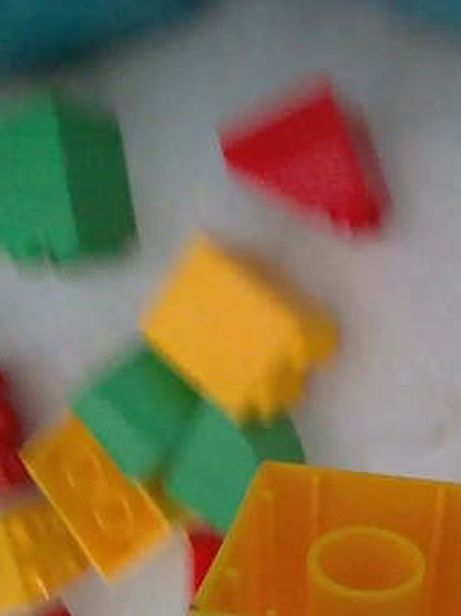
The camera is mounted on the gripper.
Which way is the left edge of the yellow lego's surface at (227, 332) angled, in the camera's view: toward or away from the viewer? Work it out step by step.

Normal (right, down, forward): (-0.44, -0.01, -0.90)
Result: Away from the viewer

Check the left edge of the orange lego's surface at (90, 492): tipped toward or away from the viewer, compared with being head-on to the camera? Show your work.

Normal (right, down, forward): (-0.42, -0.01, -0.91)
Result: Away from the viewer

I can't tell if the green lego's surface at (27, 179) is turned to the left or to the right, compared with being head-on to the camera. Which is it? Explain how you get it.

Normal (right, down, forward): (-0.45, 0.02, -0.90)
Result: To the left

